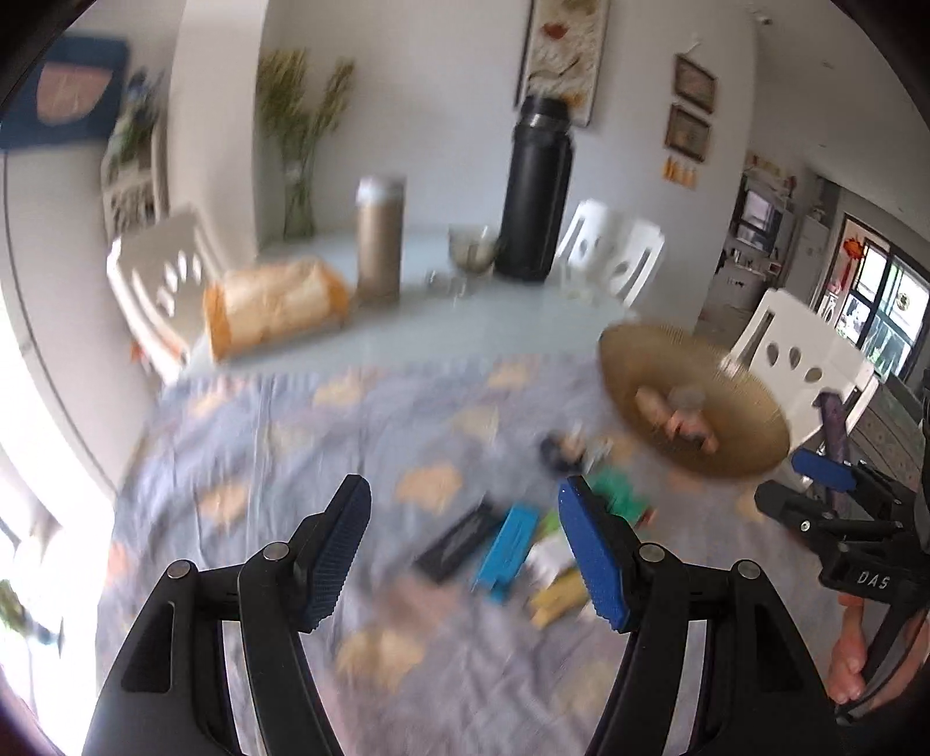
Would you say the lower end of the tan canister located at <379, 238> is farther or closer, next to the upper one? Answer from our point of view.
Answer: farther
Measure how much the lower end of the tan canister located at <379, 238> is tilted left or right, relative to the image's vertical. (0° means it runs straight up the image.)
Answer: 1 degree left
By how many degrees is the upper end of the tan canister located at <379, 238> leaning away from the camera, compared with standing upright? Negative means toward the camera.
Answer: 1
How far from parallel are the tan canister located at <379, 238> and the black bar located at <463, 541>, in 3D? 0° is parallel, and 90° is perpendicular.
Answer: 89 degrees
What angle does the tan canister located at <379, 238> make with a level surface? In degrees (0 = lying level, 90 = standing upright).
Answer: 88 degrees
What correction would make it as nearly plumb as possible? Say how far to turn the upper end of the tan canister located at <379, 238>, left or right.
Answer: turn it 1 degree right
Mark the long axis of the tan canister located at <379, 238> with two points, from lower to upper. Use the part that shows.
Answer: <380, 301> and <381, 176>
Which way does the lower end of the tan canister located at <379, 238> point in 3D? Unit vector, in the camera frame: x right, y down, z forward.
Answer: [-0.09, 0.81, 0.57]
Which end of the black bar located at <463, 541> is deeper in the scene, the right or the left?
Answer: the right end
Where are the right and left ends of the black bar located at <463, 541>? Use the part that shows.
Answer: <501, 502> and <423, 578>
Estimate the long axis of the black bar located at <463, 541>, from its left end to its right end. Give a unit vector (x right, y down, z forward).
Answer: [0.64, -0.40, 0.66]
